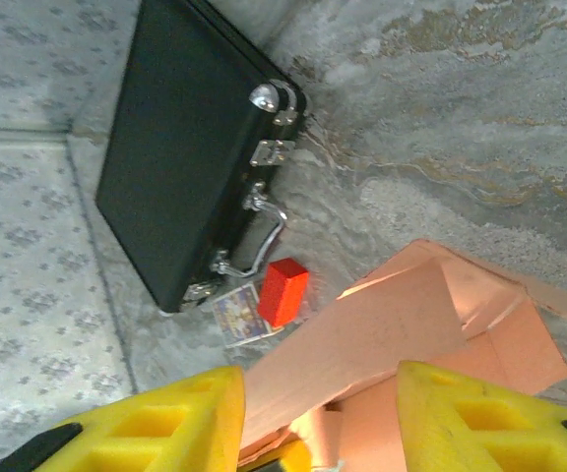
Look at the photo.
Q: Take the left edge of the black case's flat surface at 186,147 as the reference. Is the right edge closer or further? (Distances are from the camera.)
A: closer
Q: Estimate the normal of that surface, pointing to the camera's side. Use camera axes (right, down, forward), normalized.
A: [-0.68, 0.16, -0.71]
